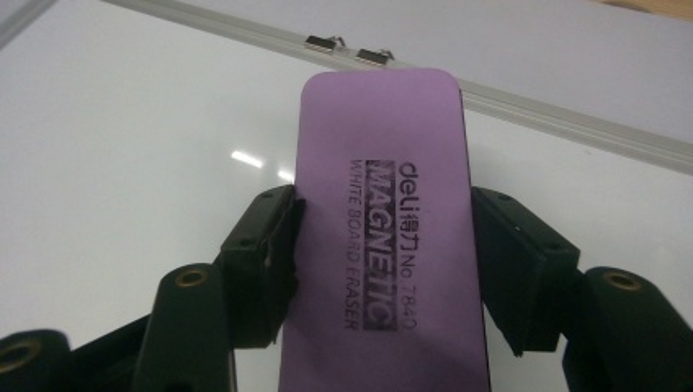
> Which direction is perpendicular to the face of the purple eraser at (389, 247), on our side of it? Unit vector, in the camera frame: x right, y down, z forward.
x=-0.11, y=-0.30, z=-0.95
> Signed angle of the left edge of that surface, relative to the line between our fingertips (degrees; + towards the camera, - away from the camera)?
-7
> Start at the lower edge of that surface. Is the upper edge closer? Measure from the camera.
Nope
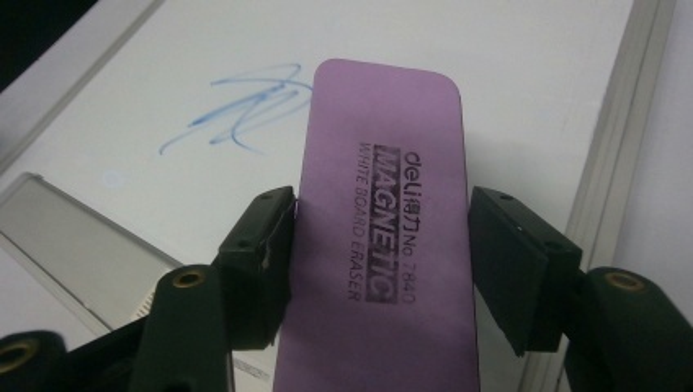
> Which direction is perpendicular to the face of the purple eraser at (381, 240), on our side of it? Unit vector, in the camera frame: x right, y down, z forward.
x=0.04, y=-0.36, z=-0.93
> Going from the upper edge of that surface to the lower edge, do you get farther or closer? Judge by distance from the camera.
Closer
